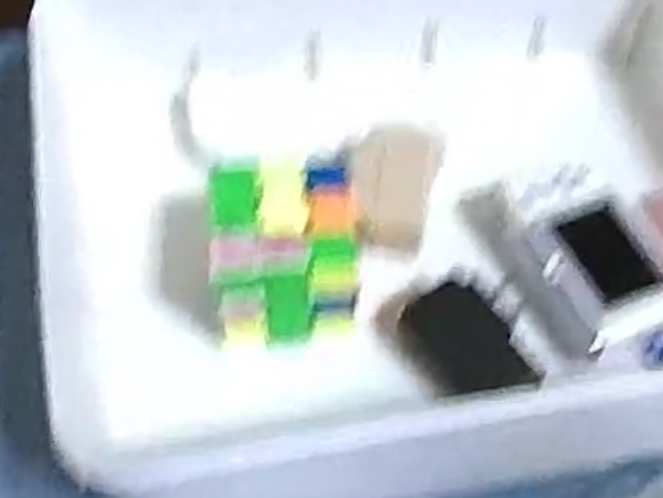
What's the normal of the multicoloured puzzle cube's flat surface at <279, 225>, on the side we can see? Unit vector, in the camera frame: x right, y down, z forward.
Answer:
[0.05, -0.59, -0.80]
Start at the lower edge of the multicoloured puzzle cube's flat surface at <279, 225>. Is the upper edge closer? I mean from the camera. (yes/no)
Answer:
no
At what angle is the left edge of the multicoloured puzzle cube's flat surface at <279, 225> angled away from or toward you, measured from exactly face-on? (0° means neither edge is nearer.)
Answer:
0°
